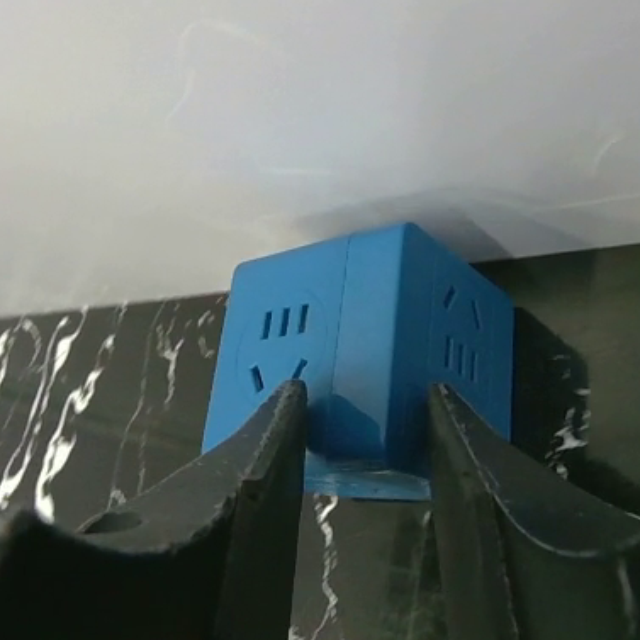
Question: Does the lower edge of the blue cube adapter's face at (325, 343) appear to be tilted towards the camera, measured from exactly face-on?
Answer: yes

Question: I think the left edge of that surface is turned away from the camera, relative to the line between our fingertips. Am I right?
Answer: yes

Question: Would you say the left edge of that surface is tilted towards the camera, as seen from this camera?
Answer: no

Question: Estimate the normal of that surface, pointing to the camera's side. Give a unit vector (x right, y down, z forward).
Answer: [-0.64, -0.33, -0.70]

